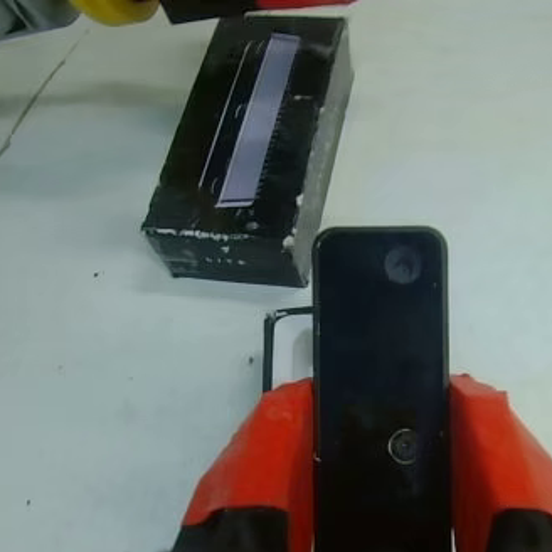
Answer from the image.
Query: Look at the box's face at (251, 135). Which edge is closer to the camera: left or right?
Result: right
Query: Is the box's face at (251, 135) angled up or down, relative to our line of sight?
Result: up
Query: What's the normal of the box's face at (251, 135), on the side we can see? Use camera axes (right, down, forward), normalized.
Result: x=-0.25, y=-0.58, z=-0.78
